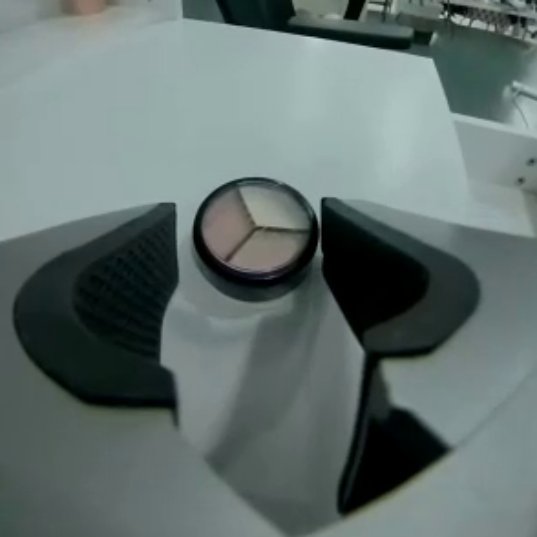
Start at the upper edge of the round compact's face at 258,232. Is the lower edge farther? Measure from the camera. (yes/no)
no

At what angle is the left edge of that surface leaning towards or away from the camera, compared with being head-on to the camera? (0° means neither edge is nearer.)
3 degrees towards

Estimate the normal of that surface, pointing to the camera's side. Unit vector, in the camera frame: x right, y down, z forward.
x=0.07, y=-0.38, z=-0.92

